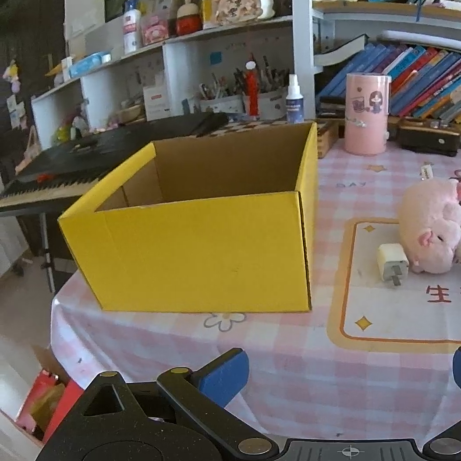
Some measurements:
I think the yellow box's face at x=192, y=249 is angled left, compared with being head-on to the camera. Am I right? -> Yes.
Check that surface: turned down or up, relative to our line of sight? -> Down.
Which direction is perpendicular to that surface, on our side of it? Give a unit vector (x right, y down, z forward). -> (-0.25, 0.54, -0.80)
